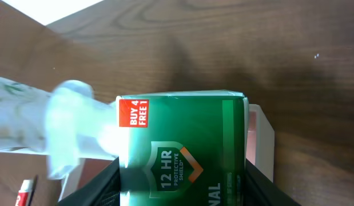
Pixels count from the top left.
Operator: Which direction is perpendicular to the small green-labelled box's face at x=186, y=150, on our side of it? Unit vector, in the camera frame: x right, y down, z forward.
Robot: (-0.10, 0.01, -1.00)
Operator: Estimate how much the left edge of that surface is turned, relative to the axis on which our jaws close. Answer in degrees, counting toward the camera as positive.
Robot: -4
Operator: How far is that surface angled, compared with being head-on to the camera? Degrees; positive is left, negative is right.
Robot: 3
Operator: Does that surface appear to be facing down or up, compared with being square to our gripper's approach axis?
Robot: Up
